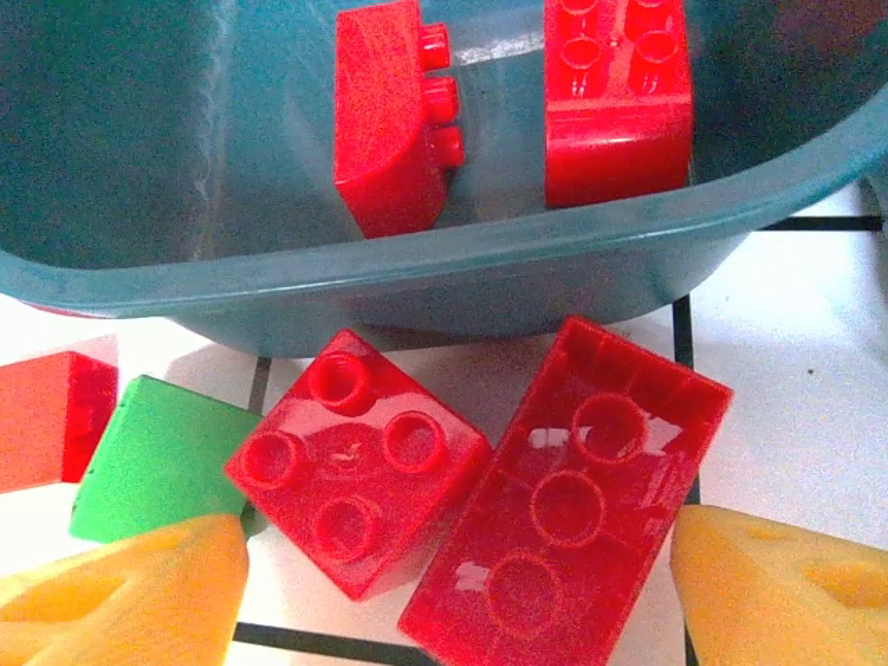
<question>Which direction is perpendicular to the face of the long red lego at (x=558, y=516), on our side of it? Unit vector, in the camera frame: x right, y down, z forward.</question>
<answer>(-0.14, -0.34, -0.93)</answer>
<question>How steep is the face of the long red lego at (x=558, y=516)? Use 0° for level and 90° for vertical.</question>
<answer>2°</answer>
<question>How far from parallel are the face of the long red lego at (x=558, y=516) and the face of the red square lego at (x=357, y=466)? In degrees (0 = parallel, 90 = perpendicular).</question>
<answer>2°</answer>
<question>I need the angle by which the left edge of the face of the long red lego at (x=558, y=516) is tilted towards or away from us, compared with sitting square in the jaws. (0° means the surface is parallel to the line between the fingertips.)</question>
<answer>away by 7°</answer>
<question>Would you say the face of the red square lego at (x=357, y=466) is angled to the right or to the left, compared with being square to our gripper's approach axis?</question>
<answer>left</answer>
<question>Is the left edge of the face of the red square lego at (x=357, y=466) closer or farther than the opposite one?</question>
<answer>farther</answer>
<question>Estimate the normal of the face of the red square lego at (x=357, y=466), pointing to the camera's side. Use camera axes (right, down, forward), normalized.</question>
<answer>(-0.14, -0.30, -0.94)</answer>
